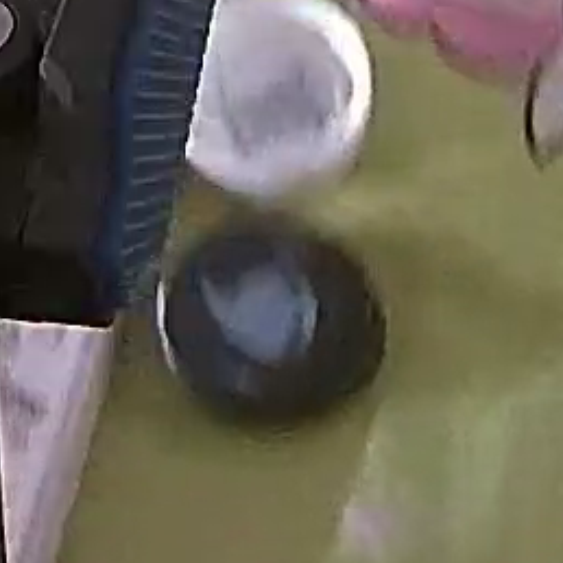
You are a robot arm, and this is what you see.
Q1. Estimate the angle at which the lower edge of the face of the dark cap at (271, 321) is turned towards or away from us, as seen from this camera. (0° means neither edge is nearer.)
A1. 12° towards us

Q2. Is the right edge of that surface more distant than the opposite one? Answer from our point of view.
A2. no

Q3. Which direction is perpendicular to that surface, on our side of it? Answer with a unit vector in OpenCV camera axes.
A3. [-0.14, -0.24, -0.96]

